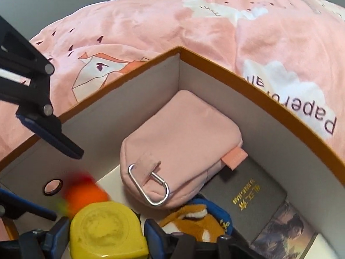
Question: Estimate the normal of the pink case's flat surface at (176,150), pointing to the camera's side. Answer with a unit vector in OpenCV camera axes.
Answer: [0.04, -0.54, -0.84]

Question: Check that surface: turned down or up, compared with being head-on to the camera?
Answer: Up.

